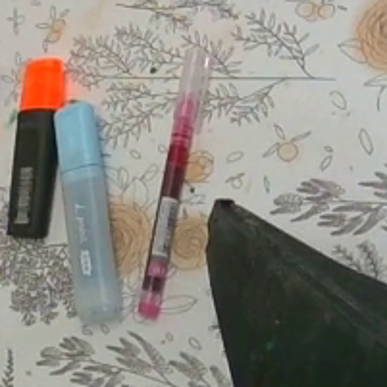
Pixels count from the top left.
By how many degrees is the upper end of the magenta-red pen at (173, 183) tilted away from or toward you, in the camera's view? Away by 15 degrees
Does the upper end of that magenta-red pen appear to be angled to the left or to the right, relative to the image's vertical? Right
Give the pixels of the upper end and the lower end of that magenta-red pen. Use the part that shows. (199, 48) and (146, 318)
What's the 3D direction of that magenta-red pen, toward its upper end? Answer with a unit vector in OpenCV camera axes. [0.18, -0.95, 0.25]
